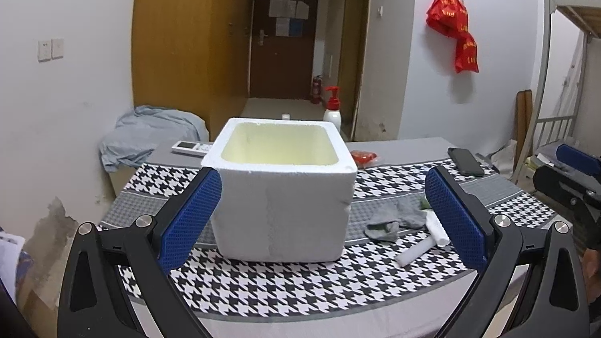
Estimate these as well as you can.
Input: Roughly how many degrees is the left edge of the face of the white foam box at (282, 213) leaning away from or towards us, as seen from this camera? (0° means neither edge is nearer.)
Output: 1° towards
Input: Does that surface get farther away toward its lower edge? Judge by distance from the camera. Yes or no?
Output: yes
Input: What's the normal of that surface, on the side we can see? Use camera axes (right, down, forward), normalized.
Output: x=0.08, y=0.50, z=-0.86
